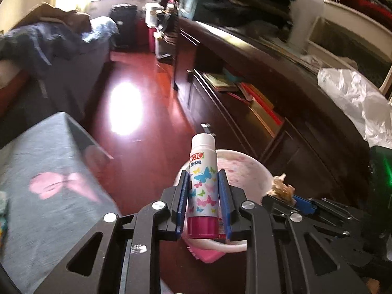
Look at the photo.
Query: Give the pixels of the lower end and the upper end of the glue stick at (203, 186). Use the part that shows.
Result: (202, 238) and (204, 133)
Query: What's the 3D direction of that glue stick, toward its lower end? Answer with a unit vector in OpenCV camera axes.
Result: x=-0.04, y=0.82, z=-0.56
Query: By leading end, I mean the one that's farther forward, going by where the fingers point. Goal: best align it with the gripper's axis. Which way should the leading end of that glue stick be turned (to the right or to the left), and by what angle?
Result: Turn it to the left by 2°.
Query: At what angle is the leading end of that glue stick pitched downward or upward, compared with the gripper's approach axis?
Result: Upward by 36°.
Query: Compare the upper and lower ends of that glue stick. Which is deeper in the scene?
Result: The upper end.
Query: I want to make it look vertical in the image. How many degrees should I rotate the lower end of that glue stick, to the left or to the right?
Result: Turn it to the right by 1°.
